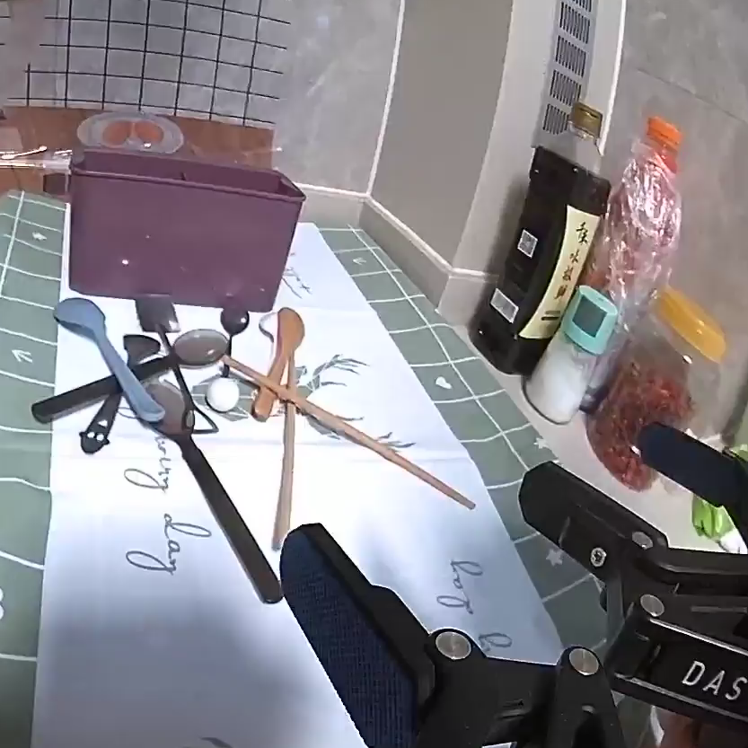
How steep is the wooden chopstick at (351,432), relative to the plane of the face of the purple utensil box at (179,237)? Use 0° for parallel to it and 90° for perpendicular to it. 35°
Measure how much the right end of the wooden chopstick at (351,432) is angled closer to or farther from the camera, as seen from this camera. farther by 3°
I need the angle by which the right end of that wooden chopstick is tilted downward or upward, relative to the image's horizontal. down by 30°
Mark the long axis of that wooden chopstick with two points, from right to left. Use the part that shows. (475,507) and (222,360)
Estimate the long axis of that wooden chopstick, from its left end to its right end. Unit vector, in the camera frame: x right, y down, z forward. (0.89, 0.46, 0.04)
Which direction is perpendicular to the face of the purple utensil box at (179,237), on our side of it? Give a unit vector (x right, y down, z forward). (0.36, 0.60, -0.71)
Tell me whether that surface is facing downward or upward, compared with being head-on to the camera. down
